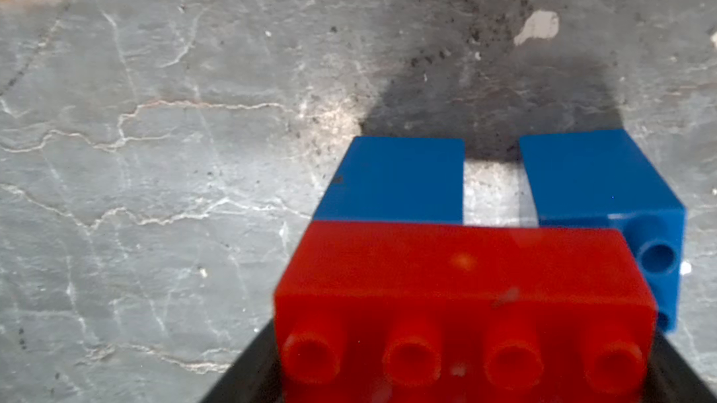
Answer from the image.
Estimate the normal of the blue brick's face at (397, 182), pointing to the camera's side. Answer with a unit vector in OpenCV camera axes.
(-0.07, -0.81, -0.58)

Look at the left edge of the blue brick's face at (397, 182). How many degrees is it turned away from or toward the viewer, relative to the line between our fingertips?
2° toward the viewer.

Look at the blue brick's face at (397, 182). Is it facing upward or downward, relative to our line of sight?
Upward.

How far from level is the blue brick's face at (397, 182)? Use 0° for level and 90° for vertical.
87°.

